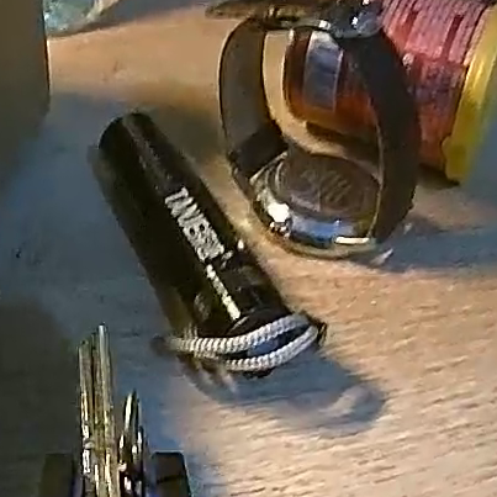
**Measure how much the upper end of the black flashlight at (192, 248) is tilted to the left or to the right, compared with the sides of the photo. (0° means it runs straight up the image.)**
30° left

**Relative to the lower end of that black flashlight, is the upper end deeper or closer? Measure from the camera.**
deeper

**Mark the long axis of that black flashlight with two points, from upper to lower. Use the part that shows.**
(115, 119) and (267, 378)

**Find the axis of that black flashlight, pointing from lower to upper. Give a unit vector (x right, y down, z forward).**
(-0.41, -0.61, 0.68)

